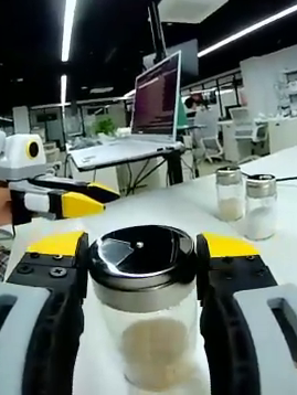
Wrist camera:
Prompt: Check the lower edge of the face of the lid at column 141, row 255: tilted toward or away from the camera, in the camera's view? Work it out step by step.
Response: Normal (right, down, forward): (-0.06, -0.92, -0.40)
Result: toward

